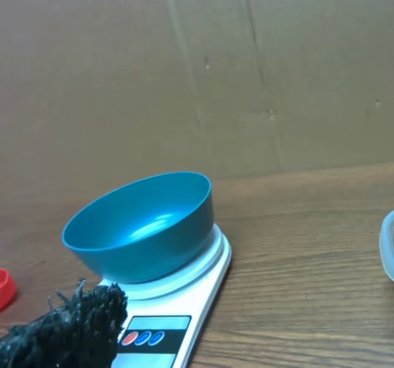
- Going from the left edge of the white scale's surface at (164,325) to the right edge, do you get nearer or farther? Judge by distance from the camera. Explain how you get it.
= Normal (right, down, forward): x=-0.31, y=-0.83, z=-0.46
Result: nearer
